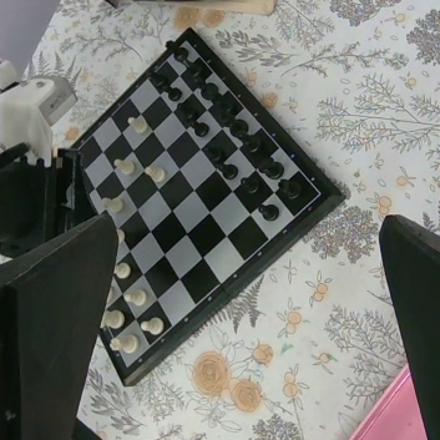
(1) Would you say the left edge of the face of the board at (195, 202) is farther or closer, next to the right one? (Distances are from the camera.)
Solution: Farther
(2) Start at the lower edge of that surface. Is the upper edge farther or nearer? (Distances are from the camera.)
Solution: Farther
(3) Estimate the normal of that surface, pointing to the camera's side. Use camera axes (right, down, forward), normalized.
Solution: x=-0.47, y=-0.19, z=-0.86
